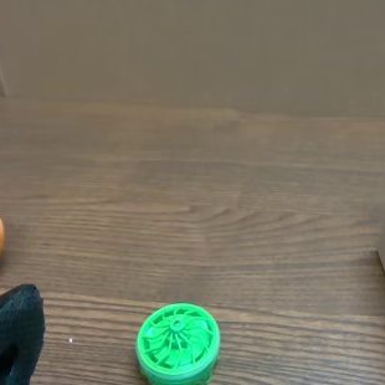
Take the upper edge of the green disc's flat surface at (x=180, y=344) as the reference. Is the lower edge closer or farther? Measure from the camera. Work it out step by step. Normal (right, down, forward): [-0.03, -0.80, -0.59]
Result: closer
